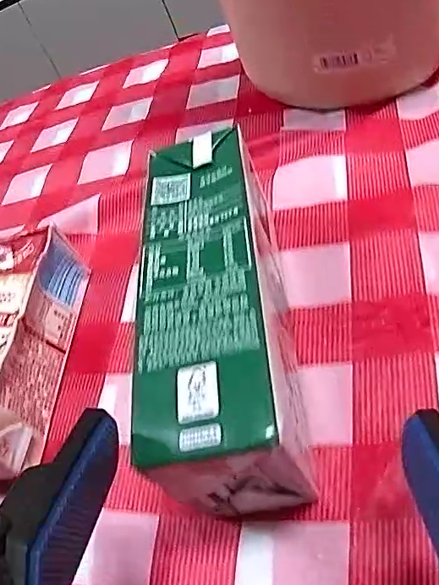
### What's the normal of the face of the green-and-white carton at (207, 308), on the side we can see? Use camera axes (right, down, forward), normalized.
x=-0.33, y=-0.58, z=-0.75

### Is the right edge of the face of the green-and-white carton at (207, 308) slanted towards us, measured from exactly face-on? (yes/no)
Yes.

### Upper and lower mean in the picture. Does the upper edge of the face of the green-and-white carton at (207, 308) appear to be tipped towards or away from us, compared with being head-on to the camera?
Away from us.

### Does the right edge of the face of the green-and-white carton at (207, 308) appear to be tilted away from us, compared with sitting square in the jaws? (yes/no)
No.

